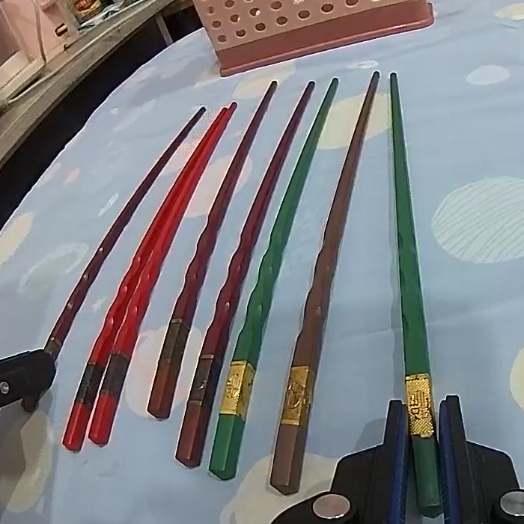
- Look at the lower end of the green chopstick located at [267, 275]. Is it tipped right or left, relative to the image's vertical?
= Left
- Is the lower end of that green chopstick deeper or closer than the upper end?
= Closer
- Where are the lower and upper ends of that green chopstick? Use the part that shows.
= [220, 478] and [336, 78]
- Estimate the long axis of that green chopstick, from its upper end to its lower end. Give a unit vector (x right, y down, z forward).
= x=-0.24, y=0.75, z=-0.61
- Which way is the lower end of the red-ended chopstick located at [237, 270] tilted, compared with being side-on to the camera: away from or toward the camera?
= Toward
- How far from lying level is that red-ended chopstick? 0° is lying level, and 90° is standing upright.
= 0 degrees
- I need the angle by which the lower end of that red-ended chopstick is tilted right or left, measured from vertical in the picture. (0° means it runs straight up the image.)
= 18 degrees left
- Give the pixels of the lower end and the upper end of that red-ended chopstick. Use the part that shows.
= [186, 466] and [312, 82]
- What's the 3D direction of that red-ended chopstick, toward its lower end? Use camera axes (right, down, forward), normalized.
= x=-0.23, y=0.76, z=-0.61
